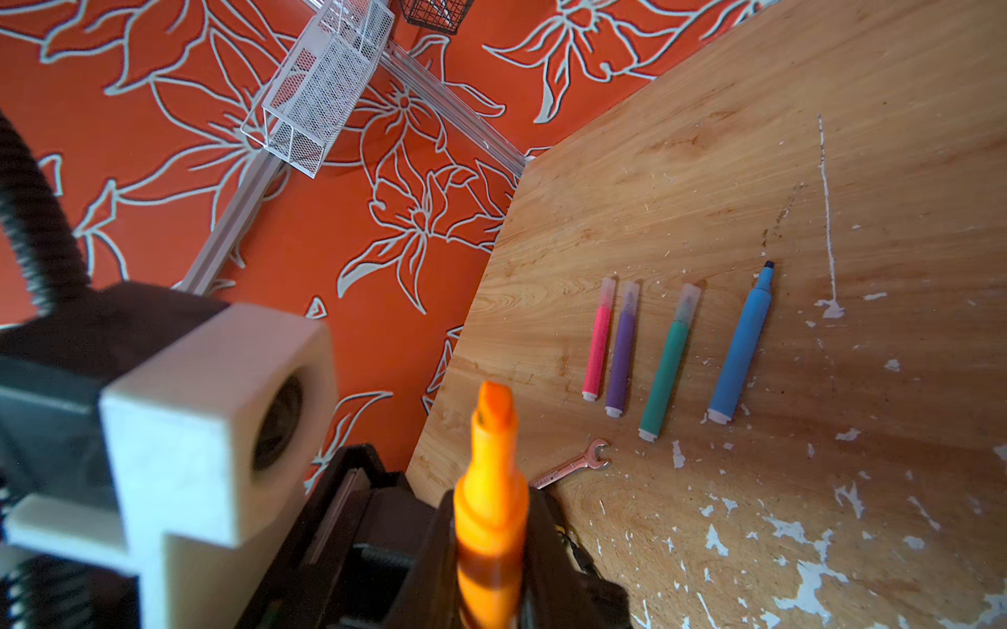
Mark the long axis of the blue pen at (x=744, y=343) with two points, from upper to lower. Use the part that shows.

(x=771, y=261) and (x=718, y=422)

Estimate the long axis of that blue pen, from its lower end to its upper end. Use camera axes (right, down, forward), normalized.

x=0.42, y=-0.90, z=0.14

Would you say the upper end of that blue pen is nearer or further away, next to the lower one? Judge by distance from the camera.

Further away

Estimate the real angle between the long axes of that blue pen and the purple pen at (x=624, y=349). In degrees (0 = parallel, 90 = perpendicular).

15 degrees

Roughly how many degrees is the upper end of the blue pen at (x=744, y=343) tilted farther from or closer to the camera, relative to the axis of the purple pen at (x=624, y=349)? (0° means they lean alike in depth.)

6 degrees closer

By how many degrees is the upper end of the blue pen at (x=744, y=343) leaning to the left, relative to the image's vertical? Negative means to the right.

-18

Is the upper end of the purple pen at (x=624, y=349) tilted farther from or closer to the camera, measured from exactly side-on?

Farther

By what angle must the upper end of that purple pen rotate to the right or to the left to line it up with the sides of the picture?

Turn it 9 degrees left

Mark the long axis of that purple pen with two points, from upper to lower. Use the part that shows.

(x=634, y=282) and (x=613, y=417)

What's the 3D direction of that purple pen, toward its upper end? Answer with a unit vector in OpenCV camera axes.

x=0.28, y=-0.89, z=0.35

